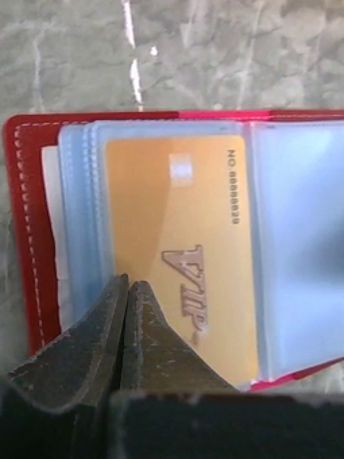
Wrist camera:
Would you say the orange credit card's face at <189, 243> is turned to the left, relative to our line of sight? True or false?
false

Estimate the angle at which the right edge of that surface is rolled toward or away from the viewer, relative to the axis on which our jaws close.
34 degrees away from the viewer

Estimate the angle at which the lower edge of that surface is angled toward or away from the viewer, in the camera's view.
4 degrees away from the viewer

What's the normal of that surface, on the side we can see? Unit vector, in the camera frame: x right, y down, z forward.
(0.59, 0.04, -0.81)

